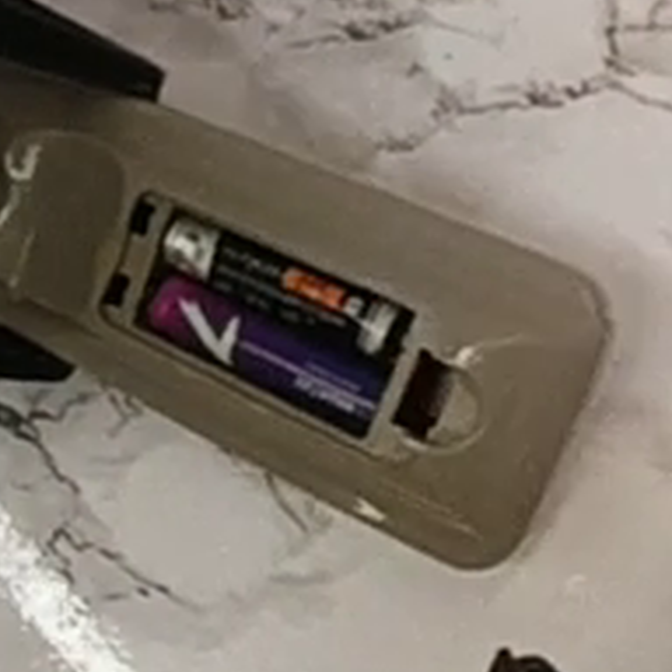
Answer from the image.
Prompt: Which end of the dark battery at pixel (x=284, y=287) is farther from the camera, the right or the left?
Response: The left end.

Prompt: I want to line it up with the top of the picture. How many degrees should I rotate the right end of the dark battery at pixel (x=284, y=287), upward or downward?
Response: Turn it 24° upward.

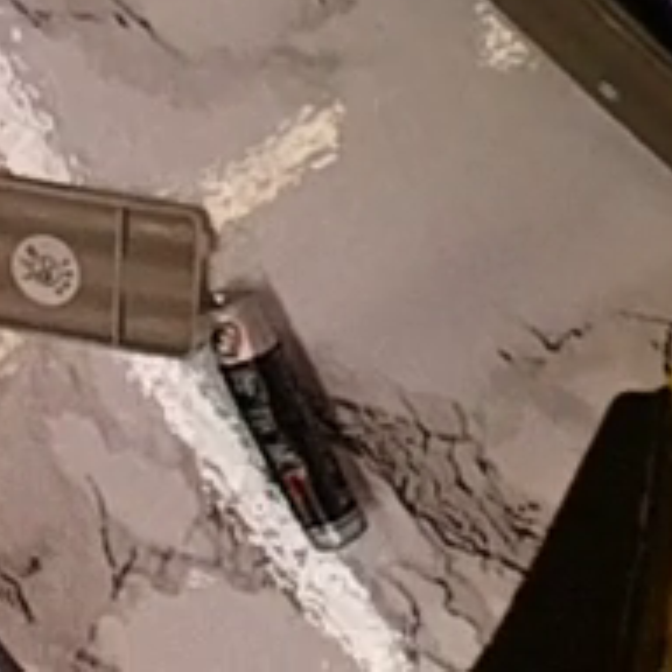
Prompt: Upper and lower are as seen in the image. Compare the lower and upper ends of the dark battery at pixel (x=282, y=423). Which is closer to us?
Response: The upper end.

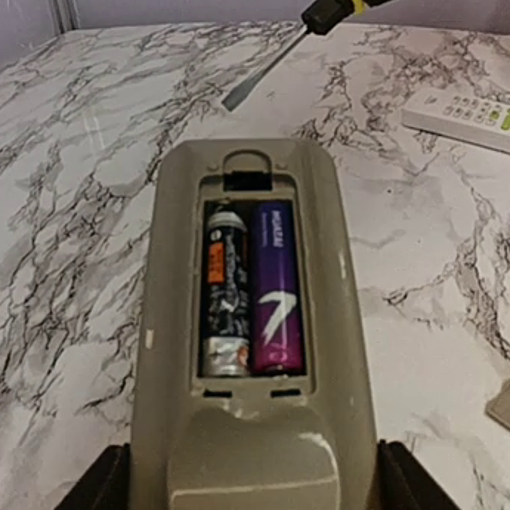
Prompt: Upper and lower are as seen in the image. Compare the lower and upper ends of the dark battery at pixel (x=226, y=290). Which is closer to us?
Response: The lower end.

